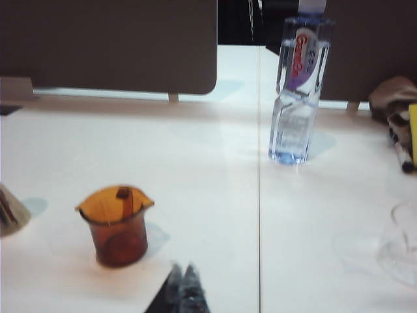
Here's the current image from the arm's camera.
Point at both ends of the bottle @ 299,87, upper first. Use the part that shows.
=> 313,0 and 287,164
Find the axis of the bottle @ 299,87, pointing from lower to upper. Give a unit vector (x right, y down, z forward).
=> (0.00, -0.86, -0.50)
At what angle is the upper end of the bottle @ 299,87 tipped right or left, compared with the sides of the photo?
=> right by 9 degrees
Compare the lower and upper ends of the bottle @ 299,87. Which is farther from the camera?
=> lower
